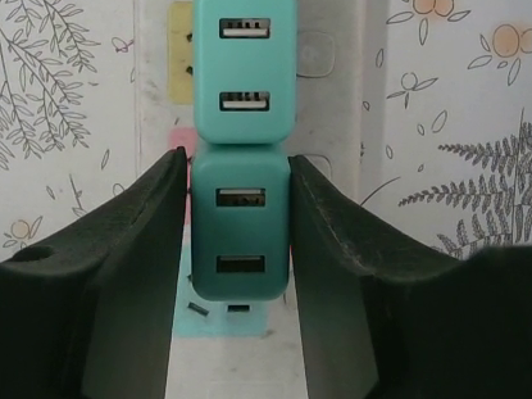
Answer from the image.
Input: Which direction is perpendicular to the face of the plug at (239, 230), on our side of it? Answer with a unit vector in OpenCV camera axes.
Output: x=0.07, y=0.30, z=-0.95
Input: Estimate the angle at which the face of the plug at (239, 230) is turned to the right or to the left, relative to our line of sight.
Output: 1 degree to the right
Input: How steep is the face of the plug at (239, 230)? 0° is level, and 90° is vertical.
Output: 1 degree
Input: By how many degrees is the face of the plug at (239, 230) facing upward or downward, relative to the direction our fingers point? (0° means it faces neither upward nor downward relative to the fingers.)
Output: 44 degrees upward
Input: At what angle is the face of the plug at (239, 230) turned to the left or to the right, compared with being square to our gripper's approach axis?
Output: 2 degrees to the right
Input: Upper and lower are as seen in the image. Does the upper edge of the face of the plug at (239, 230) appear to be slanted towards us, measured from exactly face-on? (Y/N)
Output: Y
